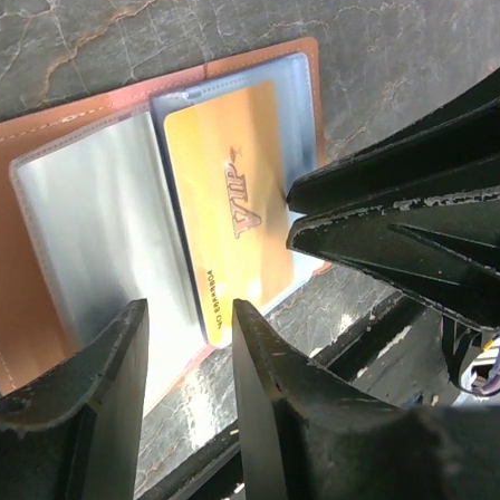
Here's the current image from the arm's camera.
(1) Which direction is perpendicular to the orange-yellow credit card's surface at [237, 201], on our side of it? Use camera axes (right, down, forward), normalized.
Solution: x=0.72, y=0.19, z=-0.67
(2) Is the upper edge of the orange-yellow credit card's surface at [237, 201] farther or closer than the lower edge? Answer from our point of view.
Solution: Closer
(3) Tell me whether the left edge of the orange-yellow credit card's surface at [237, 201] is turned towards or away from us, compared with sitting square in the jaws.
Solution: Towards
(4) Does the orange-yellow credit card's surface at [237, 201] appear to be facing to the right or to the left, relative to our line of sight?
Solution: Right
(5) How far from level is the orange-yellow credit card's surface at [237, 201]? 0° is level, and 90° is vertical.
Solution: 2°
